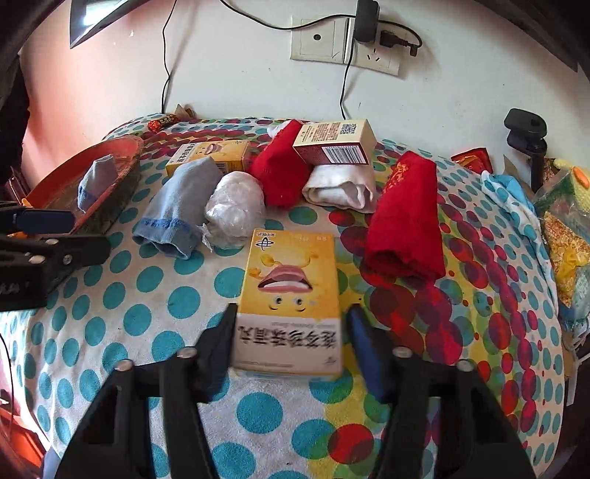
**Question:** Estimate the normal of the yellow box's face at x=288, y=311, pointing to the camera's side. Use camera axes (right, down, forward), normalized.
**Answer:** (0.00, -0.64, -0.77)

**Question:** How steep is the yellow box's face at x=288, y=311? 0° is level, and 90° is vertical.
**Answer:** 3 degrees

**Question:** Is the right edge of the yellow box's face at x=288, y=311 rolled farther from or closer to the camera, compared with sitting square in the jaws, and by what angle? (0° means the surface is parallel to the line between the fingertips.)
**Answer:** 0 degrees

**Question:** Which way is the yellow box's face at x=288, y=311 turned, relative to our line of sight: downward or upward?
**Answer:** up

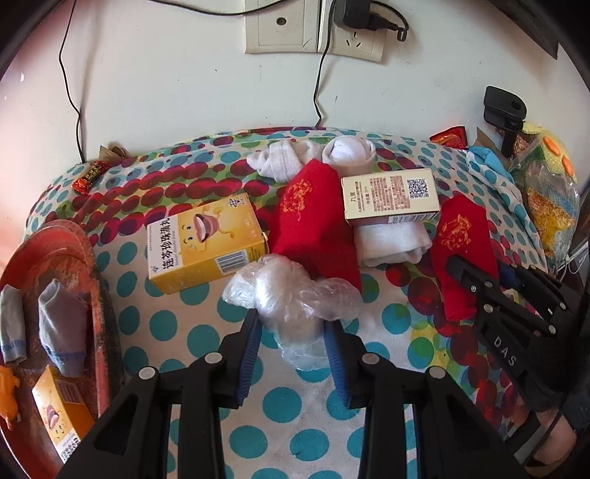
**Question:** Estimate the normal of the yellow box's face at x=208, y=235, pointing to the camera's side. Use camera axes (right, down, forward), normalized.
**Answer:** (0.07, -0.55, -0.83)

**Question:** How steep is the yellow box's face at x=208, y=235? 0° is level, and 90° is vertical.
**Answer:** 2 degrees

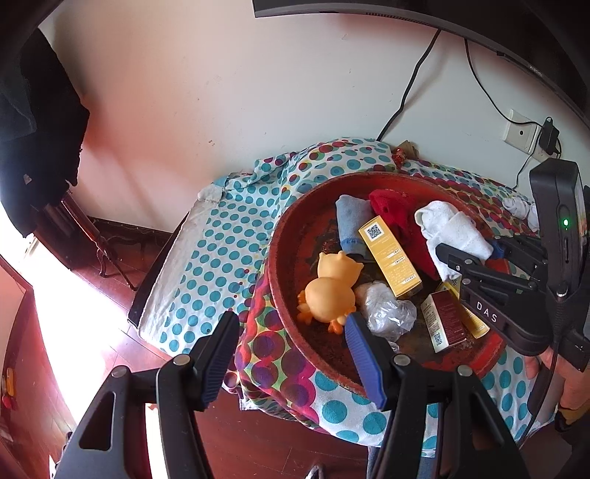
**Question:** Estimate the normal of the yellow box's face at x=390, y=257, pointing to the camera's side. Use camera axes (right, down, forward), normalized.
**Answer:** (-0.54, -0.35, -0.76)

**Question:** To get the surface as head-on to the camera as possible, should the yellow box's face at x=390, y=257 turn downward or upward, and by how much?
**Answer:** turn it down by 17 degrees

